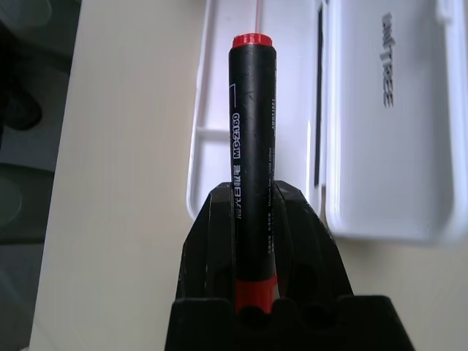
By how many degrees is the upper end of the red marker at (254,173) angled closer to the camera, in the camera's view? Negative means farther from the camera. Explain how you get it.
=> Ends: upper (253,32); lower (255,312)
Axis, lower to upper (right, down, forward): (-0.01, -1.00, -0.09)
Result: 6
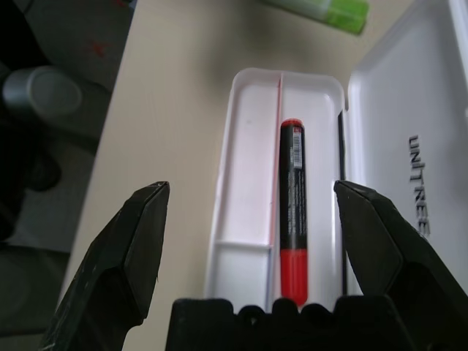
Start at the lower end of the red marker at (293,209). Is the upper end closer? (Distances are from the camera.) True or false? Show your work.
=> Ends: upper (290,119); lower (294,305)
Axis, lower to upper (right, down, forward): (0.05, -0.93, 0.37)
Result: false
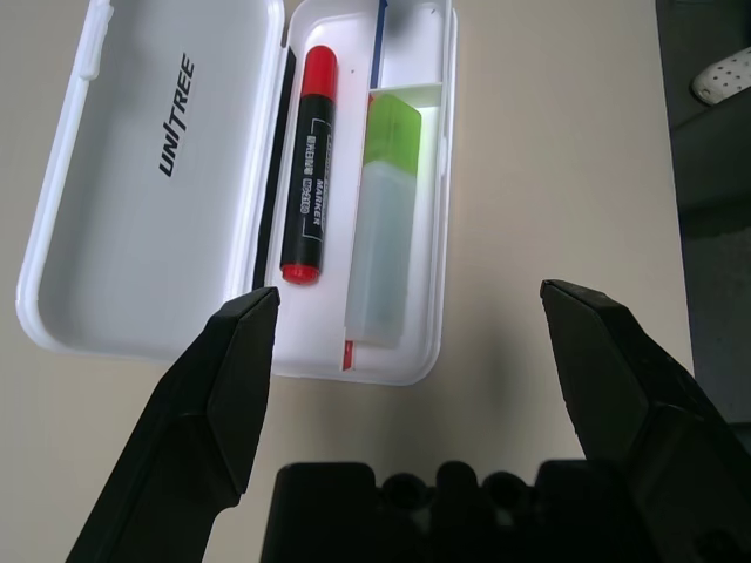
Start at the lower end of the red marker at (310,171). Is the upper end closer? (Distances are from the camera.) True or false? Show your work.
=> Ends: upper (326,46); lower (297,284)
Axis, lower to upper (right, down, forward): (0.08, -0.97, 0.25)
Result: false
